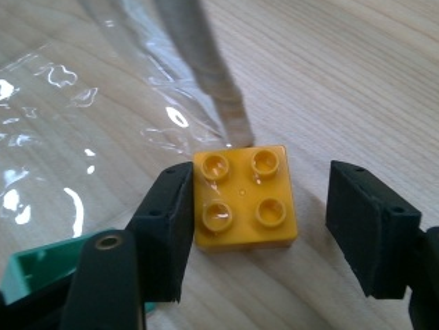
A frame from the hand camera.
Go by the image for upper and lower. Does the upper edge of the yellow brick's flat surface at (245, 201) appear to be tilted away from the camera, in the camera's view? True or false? true
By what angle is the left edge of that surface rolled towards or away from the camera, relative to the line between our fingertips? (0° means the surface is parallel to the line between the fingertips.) away by 7°
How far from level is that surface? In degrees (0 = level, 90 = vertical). 3°
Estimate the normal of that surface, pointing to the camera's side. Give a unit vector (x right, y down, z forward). x=-0.16, y=-0.34, z=-0.93
